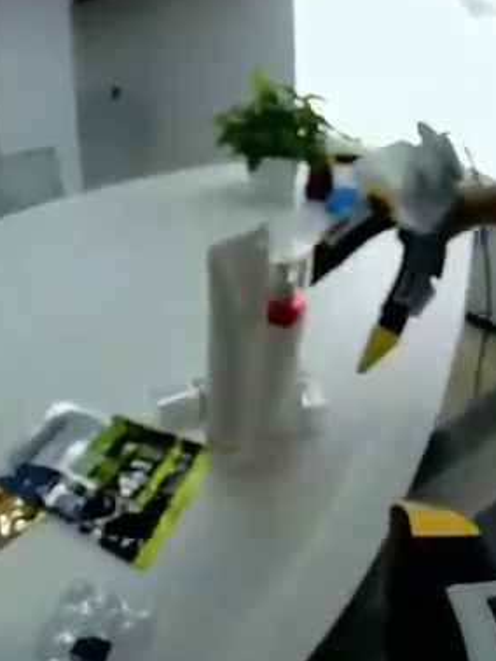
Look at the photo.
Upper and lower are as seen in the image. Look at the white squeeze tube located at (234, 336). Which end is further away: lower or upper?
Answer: lower
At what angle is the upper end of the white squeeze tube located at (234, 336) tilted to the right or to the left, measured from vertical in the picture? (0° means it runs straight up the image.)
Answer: 5 degrees right
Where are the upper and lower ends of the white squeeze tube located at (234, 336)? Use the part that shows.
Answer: (241, 222) and (223, 450)
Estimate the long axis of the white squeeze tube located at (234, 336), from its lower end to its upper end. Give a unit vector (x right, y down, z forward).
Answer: [0.09, -0.87, -0.49]
